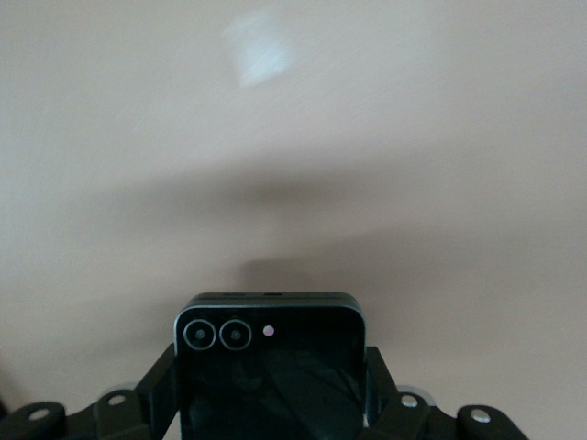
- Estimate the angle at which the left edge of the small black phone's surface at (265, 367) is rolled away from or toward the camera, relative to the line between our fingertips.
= 2° toward the camera.
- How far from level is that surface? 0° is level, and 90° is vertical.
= 9°.
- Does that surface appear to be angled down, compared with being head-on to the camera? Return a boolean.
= True
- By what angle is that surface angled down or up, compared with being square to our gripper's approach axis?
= 1° down.
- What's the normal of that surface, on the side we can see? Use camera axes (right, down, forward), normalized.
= [0.02, 0.09, -1.00]
